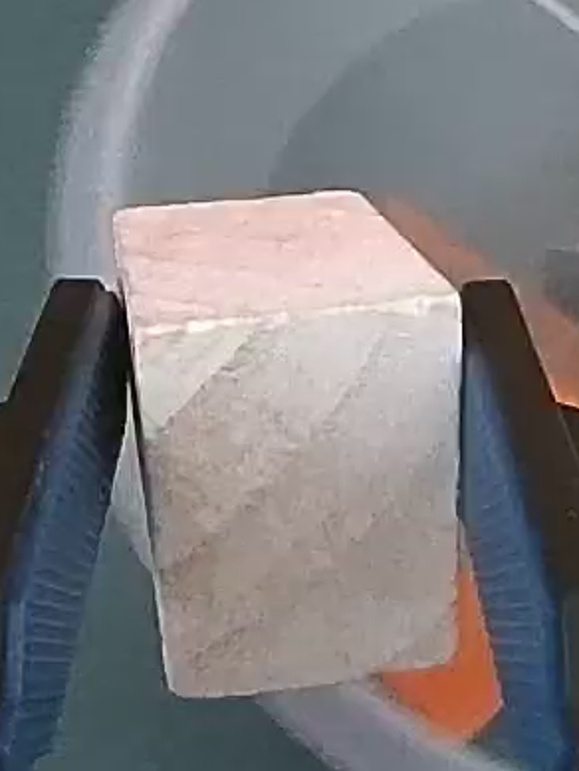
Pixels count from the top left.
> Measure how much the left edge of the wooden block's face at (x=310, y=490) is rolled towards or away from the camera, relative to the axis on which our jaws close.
Towards by 6°
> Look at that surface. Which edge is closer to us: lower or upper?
Upper
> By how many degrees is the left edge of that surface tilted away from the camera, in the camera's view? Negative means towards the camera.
-9
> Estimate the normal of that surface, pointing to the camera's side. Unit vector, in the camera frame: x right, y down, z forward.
x=0.12, y=0.37, z=-0.92
